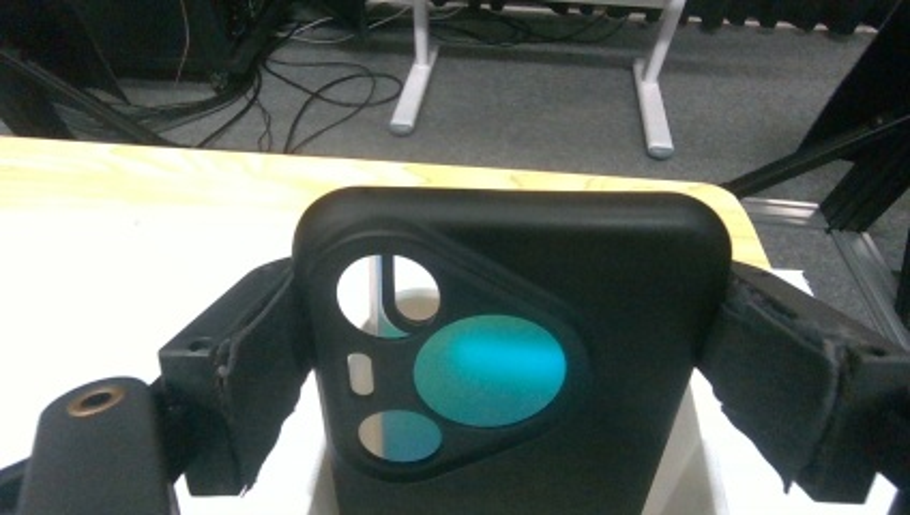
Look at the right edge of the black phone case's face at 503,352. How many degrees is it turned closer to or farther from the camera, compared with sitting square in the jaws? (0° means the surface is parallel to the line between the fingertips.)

0°

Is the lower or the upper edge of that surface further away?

The lower edge

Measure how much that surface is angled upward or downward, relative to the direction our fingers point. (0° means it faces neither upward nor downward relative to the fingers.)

5° downward

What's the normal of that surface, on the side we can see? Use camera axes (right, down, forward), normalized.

(0.00, 0.39, -0.92)

